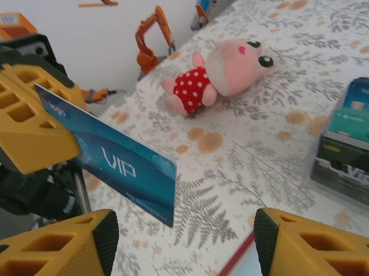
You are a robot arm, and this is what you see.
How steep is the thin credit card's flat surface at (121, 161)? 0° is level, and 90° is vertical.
68 degrees
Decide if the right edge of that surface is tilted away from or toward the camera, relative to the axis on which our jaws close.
toward
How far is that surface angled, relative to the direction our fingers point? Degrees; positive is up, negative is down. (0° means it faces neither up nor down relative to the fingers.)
-12
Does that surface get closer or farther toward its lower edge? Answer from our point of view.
farther
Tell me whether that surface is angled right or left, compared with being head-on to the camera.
left
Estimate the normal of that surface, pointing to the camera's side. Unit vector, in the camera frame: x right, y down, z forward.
x=-0.53, y=0.54, z=-0.66
